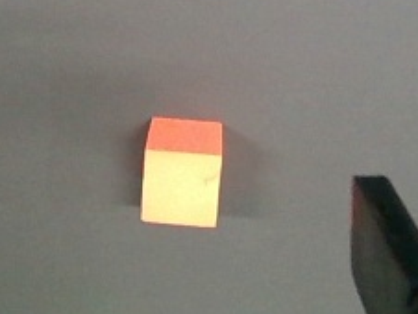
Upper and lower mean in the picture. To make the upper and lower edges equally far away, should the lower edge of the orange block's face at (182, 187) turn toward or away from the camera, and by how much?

Turn it toward the camera by 29°

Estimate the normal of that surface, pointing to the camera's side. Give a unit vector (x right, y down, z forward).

(0.01, 0.45, -0.89)

